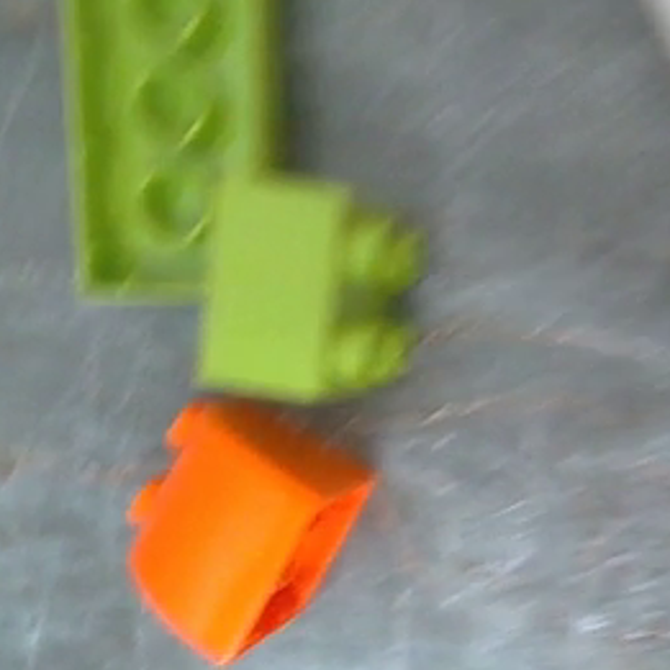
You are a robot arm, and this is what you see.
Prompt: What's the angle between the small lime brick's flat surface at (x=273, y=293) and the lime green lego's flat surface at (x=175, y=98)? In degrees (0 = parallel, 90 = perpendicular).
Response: 2 deg

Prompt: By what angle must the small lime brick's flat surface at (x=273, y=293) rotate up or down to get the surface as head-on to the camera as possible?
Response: Turn it down by 2 deg

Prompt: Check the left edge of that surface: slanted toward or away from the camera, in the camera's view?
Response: Away

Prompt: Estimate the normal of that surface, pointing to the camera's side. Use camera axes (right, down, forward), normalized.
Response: x=-0.33, y=0.01, z=-0.95

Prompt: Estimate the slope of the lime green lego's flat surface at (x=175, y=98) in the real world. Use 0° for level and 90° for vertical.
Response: 1 deg

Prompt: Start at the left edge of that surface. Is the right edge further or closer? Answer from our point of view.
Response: Closer

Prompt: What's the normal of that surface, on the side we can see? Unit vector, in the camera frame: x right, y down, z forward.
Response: x=-0.34, y=0.03, z=-0.94

